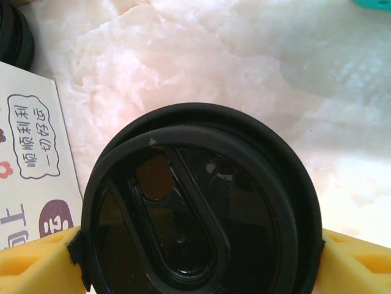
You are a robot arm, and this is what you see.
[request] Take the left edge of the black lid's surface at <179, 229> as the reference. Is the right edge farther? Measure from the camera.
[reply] No
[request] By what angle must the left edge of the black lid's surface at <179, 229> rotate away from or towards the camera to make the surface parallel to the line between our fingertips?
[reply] Turn it 18 deg towards the camera
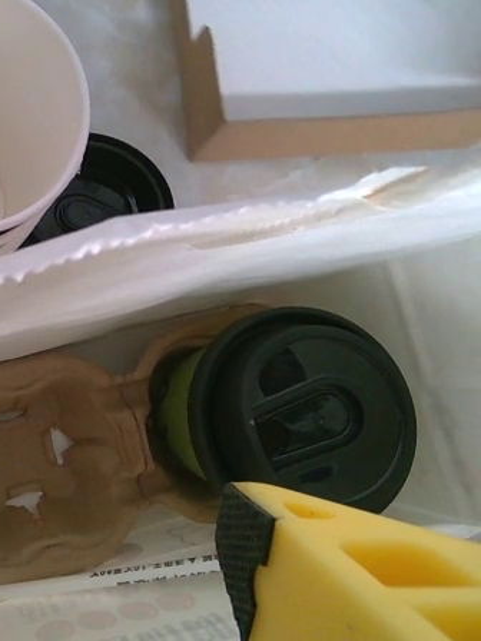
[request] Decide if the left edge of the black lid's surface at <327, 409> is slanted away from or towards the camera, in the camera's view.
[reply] Towards the camera
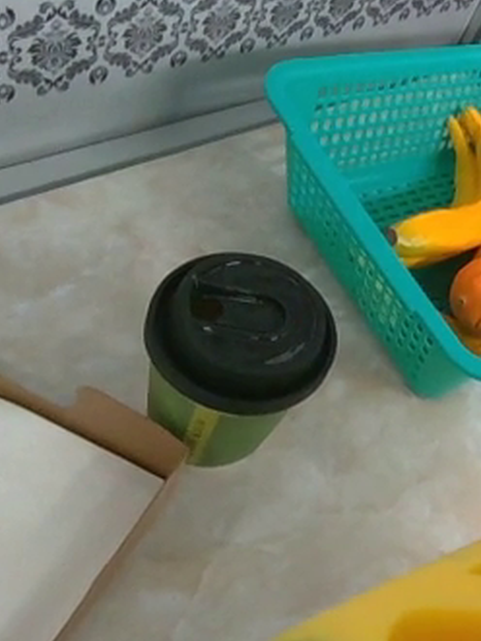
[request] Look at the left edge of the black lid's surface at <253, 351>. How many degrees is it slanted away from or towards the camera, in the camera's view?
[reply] 14 deg towards the camera
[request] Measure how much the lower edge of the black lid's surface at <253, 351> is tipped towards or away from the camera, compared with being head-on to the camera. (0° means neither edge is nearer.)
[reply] 30 deg towards the camera
